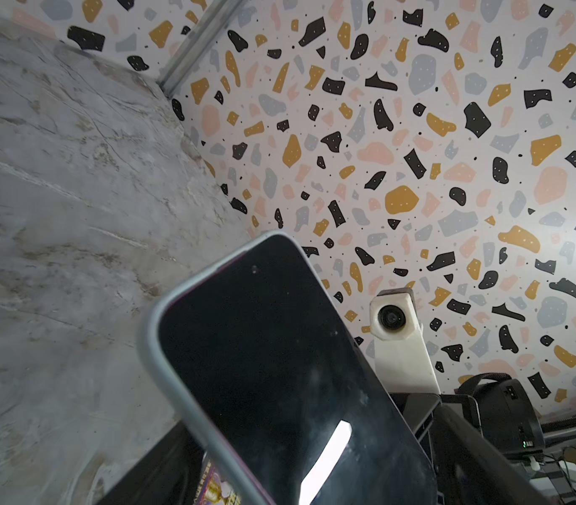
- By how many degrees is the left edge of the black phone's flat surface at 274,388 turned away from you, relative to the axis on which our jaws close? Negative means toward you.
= -45
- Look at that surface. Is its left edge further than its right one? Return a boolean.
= false
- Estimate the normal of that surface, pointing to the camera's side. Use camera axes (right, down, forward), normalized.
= (0.64, -0.37, -0.67)
